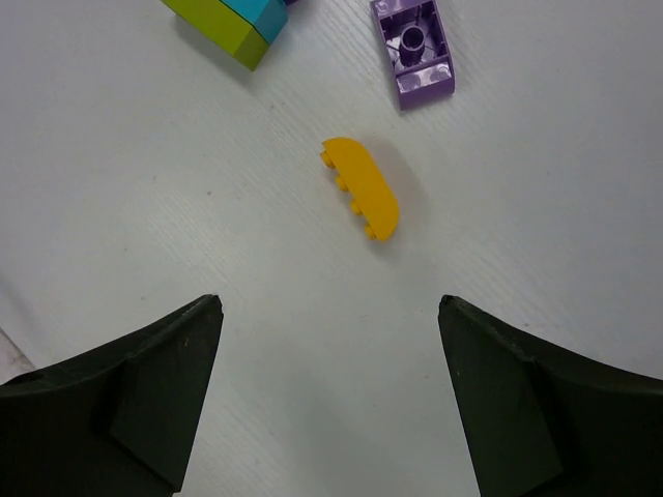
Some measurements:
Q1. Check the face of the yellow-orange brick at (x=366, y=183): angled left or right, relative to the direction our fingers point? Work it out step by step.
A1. Normal (right, down, forward): x=-0.12, y=0.11, z=-0.99
Fingers: x=0.00, y=-0.76, z=0.65
Result: Left

